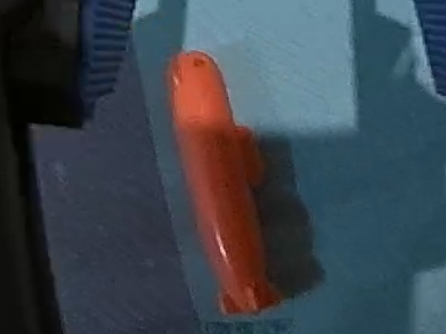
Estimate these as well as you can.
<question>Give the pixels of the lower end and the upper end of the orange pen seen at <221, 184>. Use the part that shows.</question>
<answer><252, 314> and <194, 50></answer>
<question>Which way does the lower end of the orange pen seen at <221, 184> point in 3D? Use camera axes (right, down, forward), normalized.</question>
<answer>x=0.18, y=0.98, z=-0.05</answer>
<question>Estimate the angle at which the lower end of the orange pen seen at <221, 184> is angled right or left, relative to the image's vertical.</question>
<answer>12 degrees right</answer>
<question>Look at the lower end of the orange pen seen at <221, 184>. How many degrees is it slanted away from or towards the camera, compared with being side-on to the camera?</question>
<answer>2 degrees towards the camera</answer>
